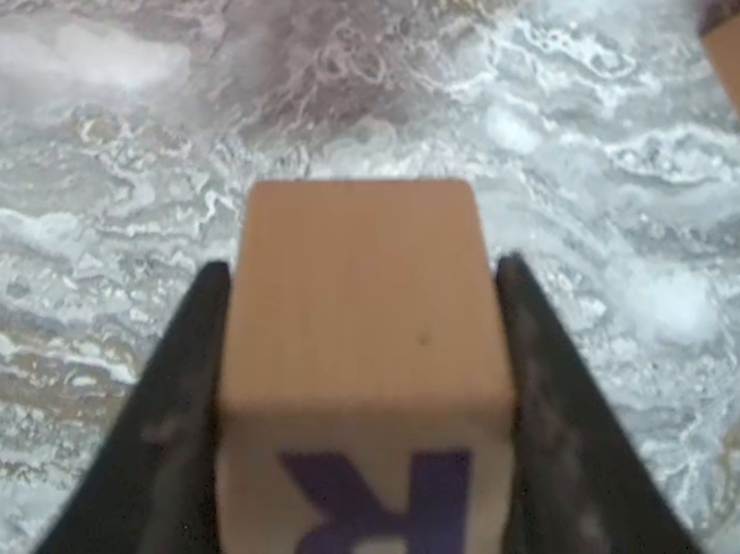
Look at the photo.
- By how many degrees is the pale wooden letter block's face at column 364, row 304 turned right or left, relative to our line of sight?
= right by 1 degree
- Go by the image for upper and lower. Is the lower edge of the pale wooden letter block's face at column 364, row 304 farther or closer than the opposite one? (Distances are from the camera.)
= closer
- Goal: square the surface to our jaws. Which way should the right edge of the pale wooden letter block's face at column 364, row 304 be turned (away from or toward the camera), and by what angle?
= turn it toward the camera by 1 degree
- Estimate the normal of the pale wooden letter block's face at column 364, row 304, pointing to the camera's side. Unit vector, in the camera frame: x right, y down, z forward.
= (0.02, -0.74, -0.68)
